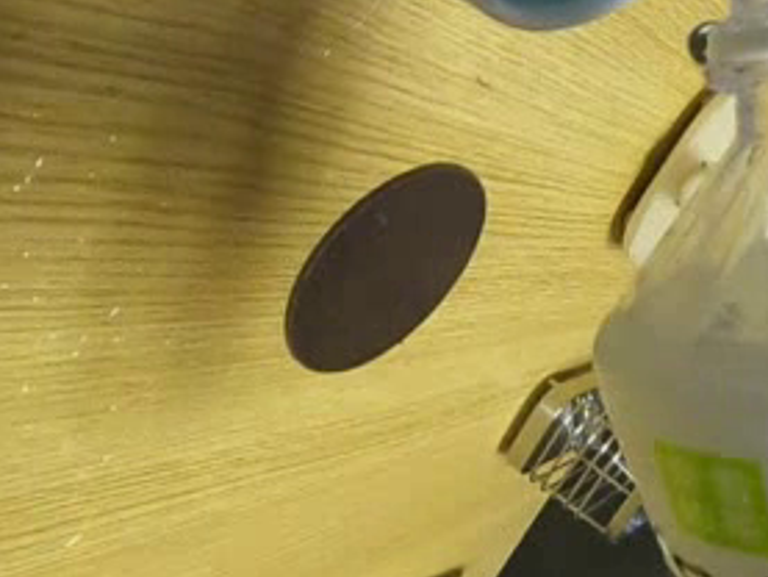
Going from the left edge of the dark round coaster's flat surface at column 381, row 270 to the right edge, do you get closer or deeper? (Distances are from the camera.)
Deeper

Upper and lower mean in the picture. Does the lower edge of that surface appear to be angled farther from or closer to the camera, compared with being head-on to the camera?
Farther

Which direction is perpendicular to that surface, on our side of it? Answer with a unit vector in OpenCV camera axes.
x=0.67, y=0.56, z=-0.49

